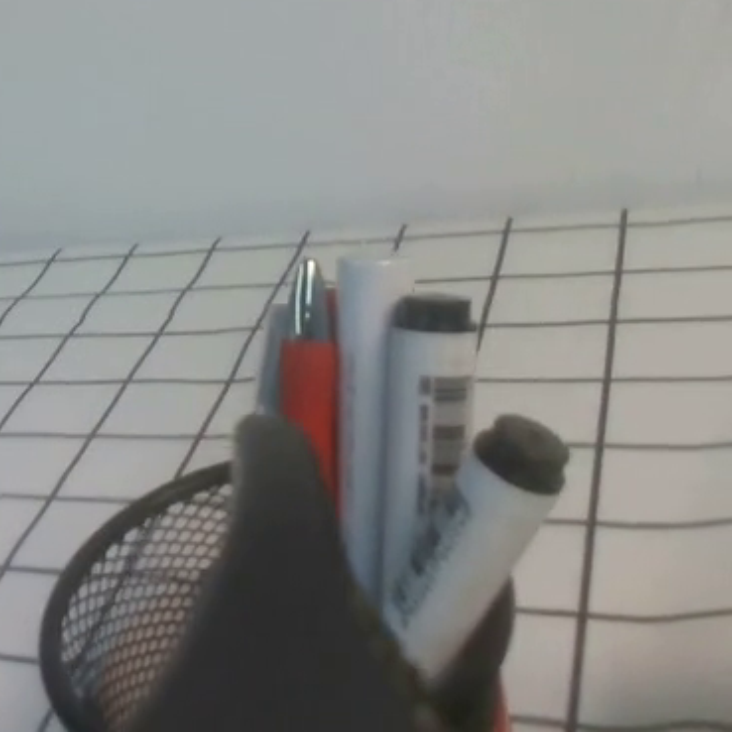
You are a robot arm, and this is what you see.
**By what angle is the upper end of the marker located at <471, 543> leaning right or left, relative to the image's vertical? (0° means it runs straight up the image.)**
31° right

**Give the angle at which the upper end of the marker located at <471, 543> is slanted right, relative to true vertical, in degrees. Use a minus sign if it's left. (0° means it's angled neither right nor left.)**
35

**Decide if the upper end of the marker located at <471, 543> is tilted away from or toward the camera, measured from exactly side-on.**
toward

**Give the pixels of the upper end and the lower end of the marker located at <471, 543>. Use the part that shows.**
<541, 425> and <401, 661>

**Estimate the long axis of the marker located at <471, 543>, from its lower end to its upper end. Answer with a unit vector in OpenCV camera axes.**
[0.41, -0.82, -0.39]

